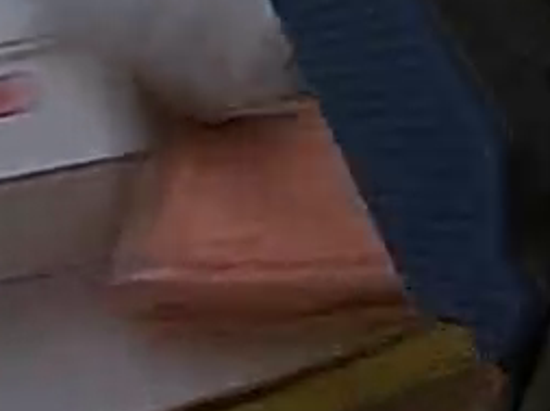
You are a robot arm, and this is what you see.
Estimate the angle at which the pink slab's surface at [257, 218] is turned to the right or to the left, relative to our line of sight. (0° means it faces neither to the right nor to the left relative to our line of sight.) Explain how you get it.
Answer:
Normal (right, down, forward): (-0.05, -0.60, -0.80)
Result: 4 degrees left
